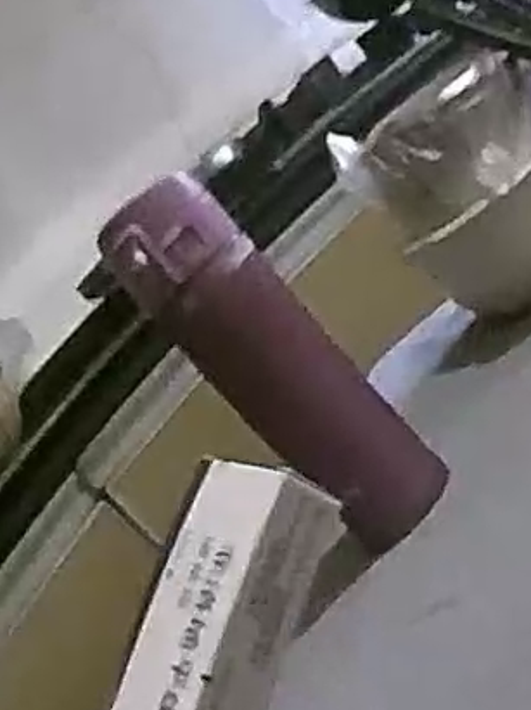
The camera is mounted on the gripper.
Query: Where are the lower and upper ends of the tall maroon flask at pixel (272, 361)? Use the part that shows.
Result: (423, 517) and (131, 199)
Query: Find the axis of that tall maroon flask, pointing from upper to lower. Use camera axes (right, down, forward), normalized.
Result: [0.70, 0.71, 0.14]
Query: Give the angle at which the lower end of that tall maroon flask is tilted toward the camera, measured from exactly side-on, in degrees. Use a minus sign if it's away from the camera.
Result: -9
